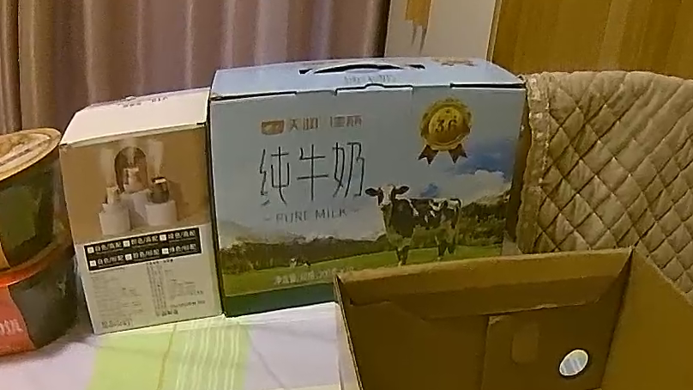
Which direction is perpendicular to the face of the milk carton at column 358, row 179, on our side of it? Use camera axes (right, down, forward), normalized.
(0.17, 0.36, -0.92)

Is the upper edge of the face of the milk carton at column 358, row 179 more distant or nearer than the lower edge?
Nearer.

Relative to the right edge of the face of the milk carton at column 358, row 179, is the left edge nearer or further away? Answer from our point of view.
Nearer.

